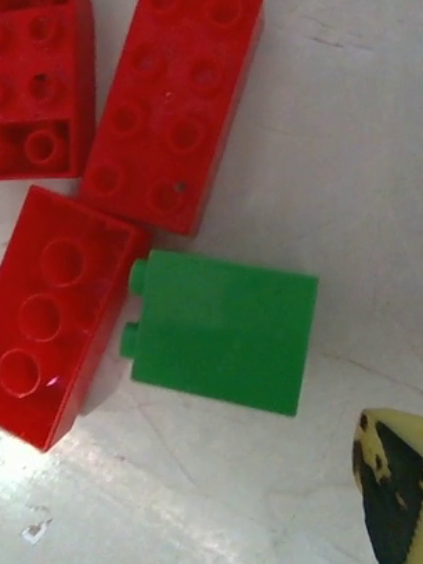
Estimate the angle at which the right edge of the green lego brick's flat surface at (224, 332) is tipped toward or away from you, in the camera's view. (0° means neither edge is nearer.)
5 degrees toward.
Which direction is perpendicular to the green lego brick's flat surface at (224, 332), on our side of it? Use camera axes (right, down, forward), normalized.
(-0.11, 0.07, -0.99)
